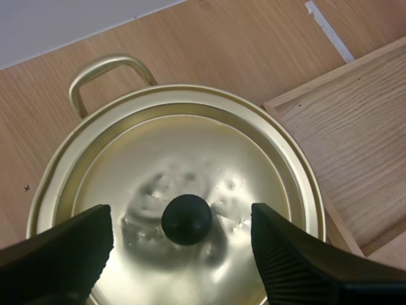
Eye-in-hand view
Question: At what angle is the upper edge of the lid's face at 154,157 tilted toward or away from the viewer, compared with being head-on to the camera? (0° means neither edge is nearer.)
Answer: away from the viewer by 16°

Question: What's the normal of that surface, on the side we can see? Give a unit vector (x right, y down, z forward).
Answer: (0.09, -0.29, -0.95)

